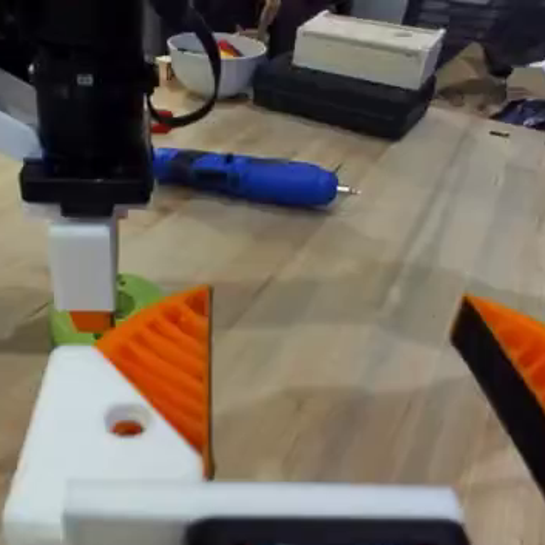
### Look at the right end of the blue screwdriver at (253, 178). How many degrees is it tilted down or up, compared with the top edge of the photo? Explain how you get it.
Ends: right (356, 194); left (153, 163)
Result: down by 9°

